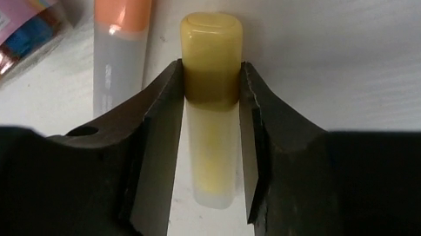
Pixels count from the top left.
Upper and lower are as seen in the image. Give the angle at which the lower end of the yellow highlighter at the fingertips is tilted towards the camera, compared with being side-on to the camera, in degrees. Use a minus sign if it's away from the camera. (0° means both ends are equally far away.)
-47
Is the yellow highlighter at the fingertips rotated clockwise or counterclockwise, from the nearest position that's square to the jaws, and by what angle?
0°
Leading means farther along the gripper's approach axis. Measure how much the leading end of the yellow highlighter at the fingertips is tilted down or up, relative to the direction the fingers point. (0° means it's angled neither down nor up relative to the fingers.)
70° up
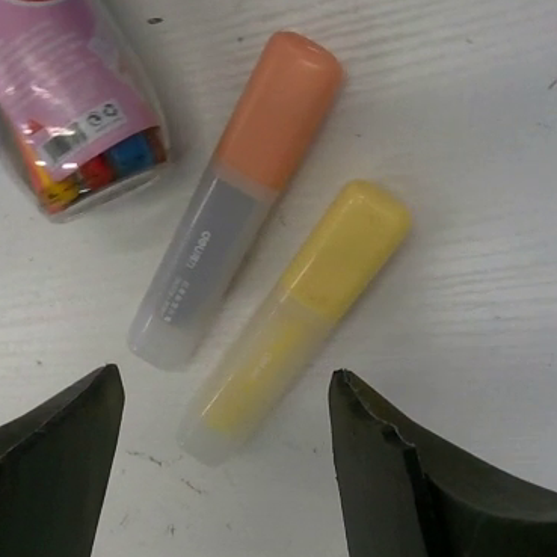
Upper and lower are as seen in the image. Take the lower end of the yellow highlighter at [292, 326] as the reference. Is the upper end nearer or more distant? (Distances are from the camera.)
nearer
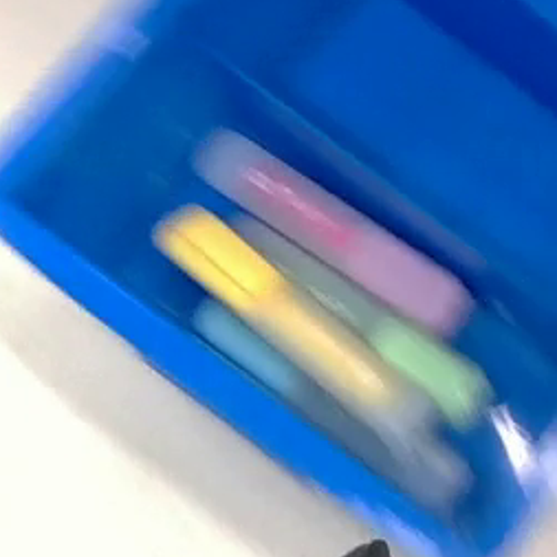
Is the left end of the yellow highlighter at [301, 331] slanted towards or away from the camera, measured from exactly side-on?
away
